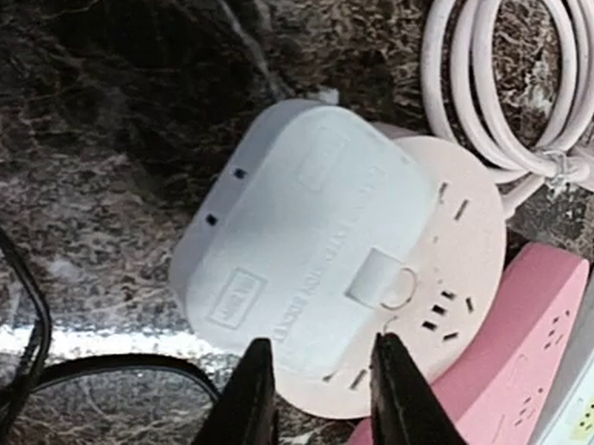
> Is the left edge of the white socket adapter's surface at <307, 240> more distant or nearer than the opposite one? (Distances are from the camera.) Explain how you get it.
Normal (right, down, forward): x=0.46, y=0.31, z=-0.83
Result: nearer
